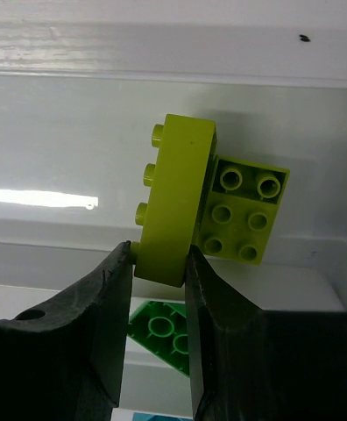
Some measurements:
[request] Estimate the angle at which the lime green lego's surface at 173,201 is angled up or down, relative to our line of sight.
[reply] down by 3 deg
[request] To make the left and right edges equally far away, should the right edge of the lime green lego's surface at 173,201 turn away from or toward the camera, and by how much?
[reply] turn it away from the camera by 4 deg
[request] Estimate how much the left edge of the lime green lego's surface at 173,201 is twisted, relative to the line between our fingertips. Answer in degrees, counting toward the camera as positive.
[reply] -4
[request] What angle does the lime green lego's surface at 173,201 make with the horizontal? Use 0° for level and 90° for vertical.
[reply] 17 deg
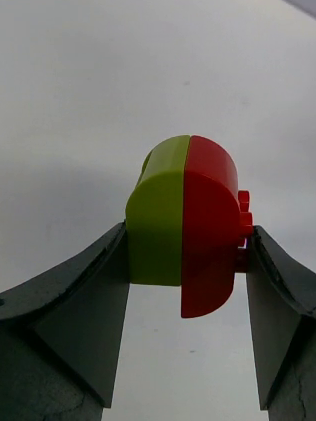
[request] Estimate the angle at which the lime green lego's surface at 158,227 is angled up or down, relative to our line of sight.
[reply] down by 31 deg
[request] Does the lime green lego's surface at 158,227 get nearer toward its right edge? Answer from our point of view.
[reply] yes
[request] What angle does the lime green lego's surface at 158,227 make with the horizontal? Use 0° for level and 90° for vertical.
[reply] 41 deg
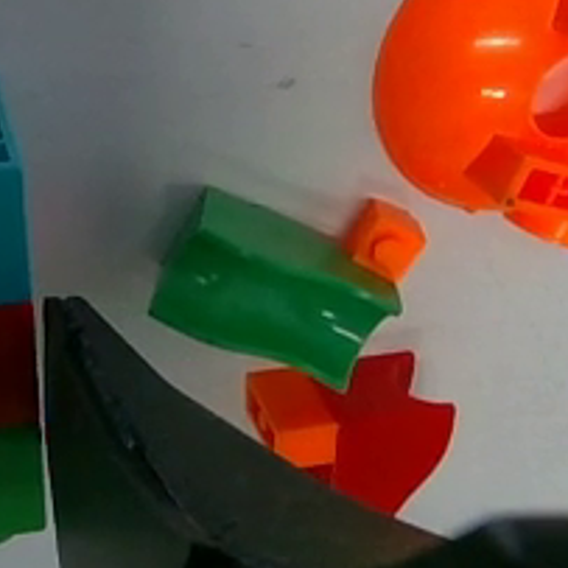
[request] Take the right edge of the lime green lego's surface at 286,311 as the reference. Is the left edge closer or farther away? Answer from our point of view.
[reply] closer
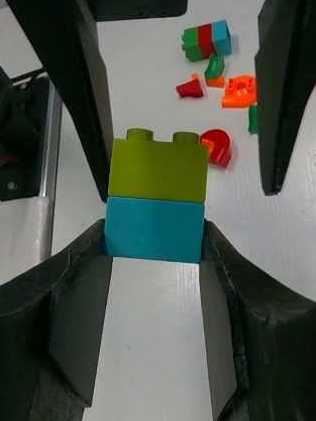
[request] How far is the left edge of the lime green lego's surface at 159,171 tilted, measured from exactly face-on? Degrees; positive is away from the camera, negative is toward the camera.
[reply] 4
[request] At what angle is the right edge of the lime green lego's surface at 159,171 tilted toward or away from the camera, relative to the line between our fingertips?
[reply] toward by 2 deg
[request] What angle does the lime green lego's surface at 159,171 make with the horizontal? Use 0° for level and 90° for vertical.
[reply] 23 deg
